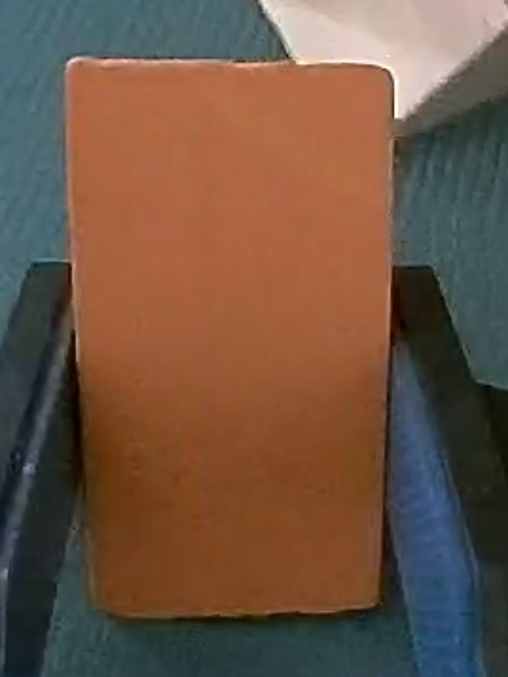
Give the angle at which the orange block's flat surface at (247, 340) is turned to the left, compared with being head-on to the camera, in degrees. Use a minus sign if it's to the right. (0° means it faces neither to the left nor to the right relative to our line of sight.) -2
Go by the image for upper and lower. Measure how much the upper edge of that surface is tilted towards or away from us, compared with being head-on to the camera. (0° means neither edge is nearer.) 20 deg towards us
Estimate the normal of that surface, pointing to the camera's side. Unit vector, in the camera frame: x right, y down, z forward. x=0.04, y=0.34, z=-0.94
